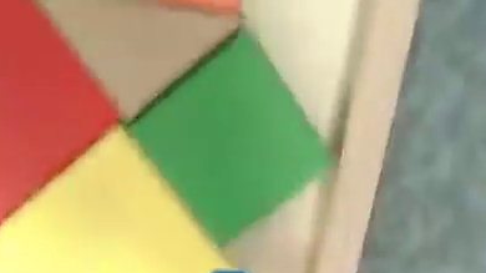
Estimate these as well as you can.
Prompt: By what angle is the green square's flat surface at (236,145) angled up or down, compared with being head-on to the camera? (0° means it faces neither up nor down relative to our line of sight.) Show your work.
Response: Normal (right, down, forward): (-0.08, 0.10, -0.99)
Result: Down by 7°

